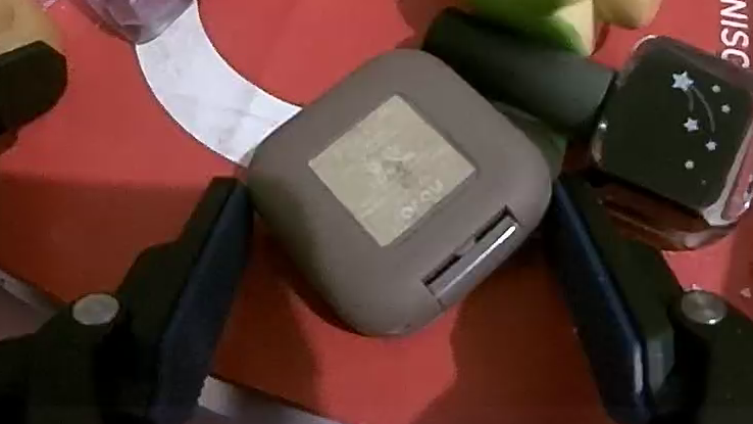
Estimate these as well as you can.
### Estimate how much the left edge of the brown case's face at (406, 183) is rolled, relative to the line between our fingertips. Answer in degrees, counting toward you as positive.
-5

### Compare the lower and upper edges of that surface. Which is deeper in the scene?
upper

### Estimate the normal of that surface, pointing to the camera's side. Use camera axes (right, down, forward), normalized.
x=-0.10, y=-0.37, z=-0.92

